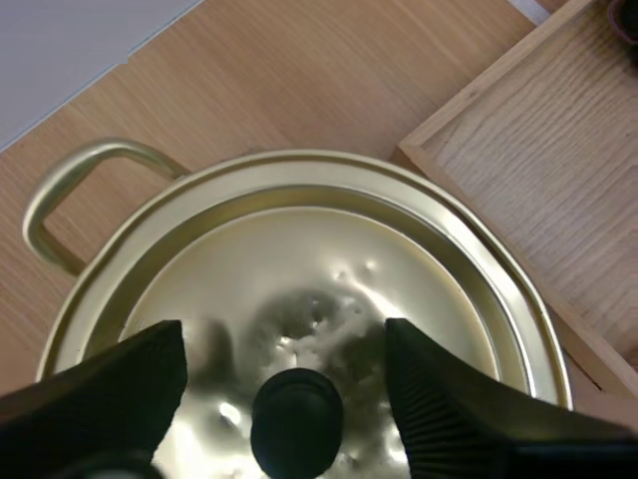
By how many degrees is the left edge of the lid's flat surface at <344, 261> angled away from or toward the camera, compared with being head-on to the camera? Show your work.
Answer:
Normal (right, down, forward): [0.01, -0.21, -0.98]
Result: Toward by 4 degrees
